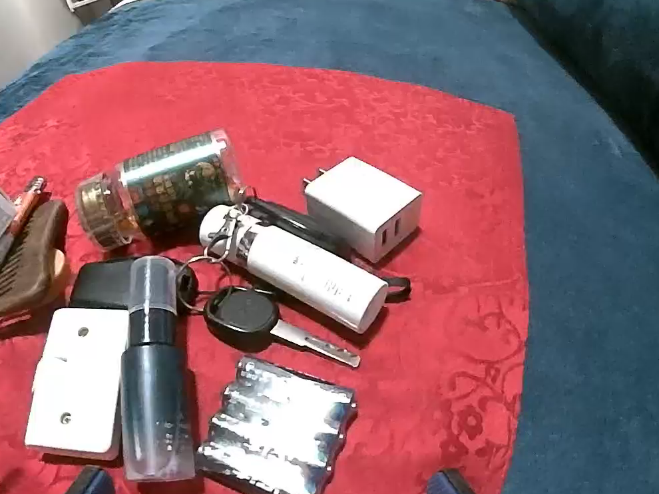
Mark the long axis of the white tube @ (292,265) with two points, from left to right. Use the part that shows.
(203,219) and (378,314)
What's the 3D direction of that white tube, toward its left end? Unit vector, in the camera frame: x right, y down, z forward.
(-0.83, -0.42, 0.37)
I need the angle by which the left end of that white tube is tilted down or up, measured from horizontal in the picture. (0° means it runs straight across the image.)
28° up
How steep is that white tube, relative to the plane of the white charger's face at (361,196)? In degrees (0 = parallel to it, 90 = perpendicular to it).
1°
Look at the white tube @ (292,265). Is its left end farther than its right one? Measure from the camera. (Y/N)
Y
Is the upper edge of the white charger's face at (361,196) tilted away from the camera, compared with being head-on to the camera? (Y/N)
Y
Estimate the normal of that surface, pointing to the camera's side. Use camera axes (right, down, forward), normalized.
(-0.04, -0.64, -0.77)
